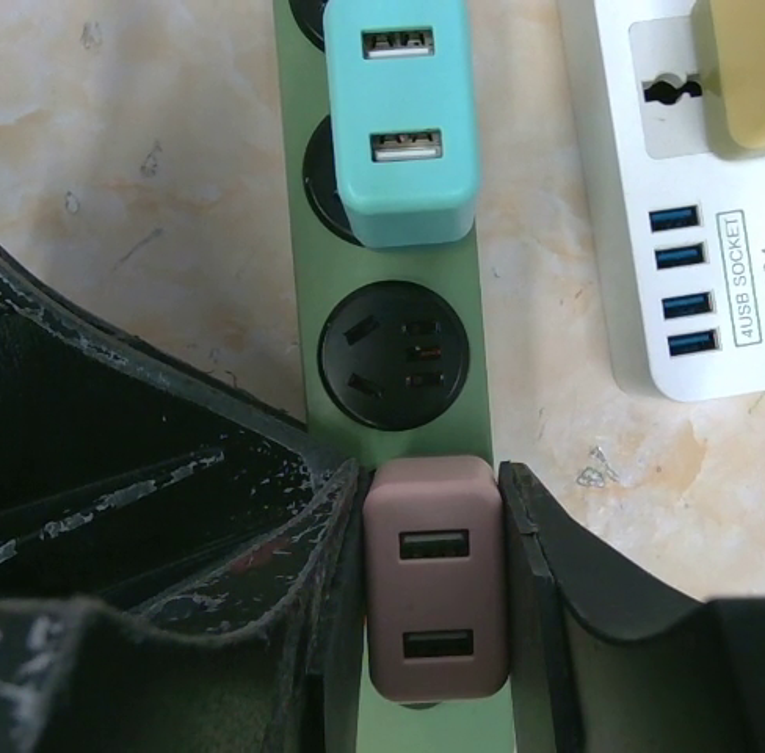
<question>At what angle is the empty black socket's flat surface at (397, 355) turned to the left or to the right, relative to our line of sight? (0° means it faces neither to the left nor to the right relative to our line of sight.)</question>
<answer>4 degrees to the left</answer>
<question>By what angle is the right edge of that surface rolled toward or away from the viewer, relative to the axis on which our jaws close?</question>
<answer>1 degree away from the viewer</answer>
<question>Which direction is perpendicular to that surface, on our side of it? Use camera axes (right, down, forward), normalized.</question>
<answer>x=-0.08, y=0.01, z=-1.00</answer>
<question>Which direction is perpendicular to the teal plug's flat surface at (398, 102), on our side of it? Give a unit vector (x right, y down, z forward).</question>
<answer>x=-0.07, y=0.03, z=-1.00</answer>
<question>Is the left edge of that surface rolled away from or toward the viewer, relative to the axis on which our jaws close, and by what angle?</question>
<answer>2 degrees toward the viewer</answer>
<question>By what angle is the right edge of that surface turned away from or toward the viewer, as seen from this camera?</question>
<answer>2 degrees toward the viewer</answer>
